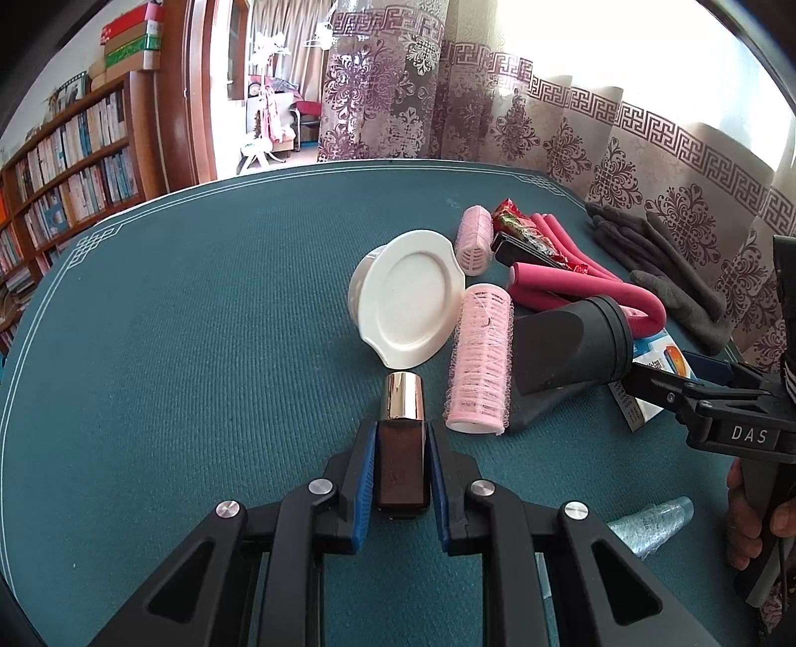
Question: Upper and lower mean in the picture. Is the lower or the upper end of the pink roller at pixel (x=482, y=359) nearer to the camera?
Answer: lower

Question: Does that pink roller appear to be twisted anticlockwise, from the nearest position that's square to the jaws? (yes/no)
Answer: no

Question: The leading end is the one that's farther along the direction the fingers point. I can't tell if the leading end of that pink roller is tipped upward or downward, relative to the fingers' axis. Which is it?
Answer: up

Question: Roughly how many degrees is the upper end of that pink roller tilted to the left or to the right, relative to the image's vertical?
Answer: right by 5°

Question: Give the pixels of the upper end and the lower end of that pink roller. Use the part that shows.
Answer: (x=487, y=284) and (x=474, y=433)

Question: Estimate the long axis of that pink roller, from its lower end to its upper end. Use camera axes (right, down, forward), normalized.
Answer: (0.20, -0.85, 0.48)

